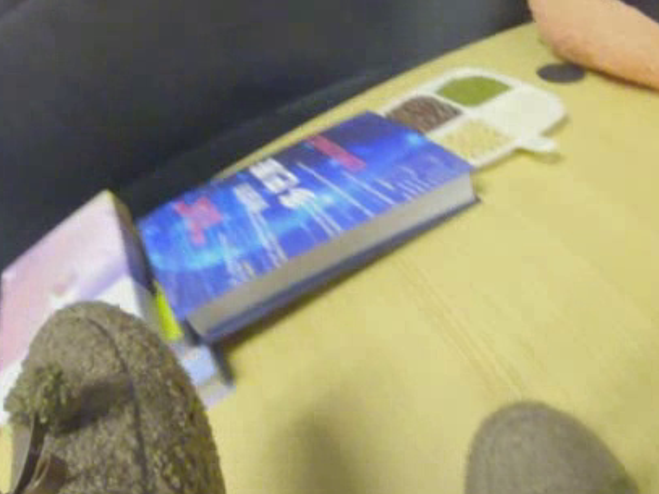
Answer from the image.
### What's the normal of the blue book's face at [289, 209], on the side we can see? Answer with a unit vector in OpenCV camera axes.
x=-0.26, y=-0.72, z=-0.64

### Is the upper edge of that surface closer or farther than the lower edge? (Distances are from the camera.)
Farther

